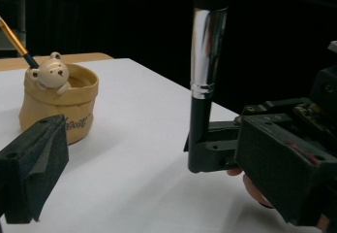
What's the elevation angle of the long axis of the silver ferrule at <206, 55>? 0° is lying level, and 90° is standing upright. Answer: 66 degrees
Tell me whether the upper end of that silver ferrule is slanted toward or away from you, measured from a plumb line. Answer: Toward
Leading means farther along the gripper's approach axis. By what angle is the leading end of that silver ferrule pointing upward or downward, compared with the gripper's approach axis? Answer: 66 degrees down
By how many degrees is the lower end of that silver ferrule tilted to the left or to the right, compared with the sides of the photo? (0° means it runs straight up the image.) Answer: 6 degrees left
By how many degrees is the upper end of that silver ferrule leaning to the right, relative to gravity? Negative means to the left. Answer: -17
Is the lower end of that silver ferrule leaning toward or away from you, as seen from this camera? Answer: Away
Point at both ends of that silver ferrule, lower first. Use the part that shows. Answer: <201, 98> and <211, 8>
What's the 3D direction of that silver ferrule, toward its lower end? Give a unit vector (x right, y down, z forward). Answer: [0.01, 0.75, 0.66]
